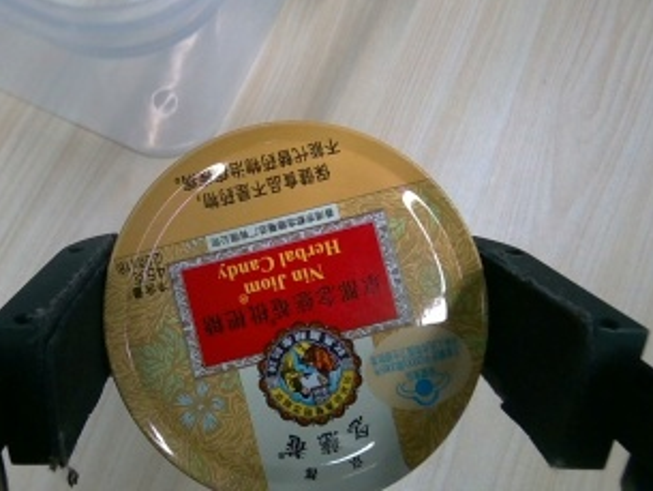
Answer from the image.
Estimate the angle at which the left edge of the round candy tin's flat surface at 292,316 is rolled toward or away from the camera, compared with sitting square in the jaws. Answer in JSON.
{"direction": "none", "degrees": 0}

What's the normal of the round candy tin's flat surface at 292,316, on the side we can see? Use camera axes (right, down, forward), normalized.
x=0.17, y=-0.04, z=-0.98

